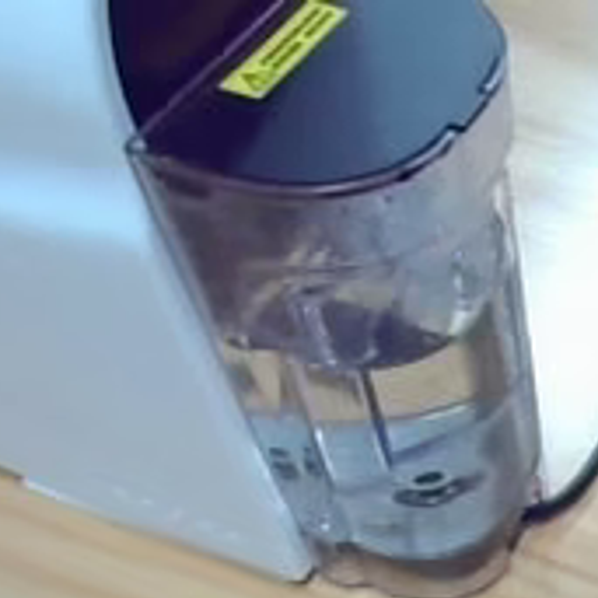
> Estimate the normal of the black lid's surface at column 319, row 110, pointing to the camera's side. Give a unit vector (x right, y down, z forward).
x=-0.23, y=-0.76, z=-0.61
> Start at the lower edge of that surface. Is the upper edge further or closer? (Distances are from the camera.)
Further
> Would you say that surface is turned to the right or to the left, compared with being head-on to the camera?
Left
